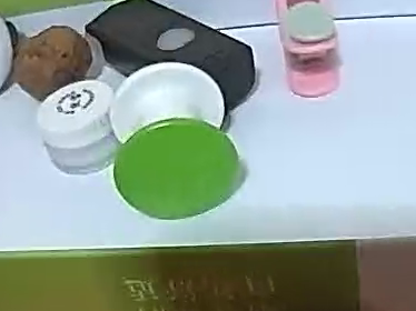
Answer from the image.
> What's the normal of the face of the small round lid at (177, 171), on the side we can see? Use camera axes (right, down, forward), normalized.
x=0.15, y=0.51, z=-0.85
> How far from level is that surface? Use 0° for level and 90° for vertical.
82 degrees
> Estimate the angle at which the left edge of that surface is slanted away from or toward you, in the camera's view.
8 degrees toward me
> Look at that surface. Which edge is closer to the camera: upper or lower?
the upper edge
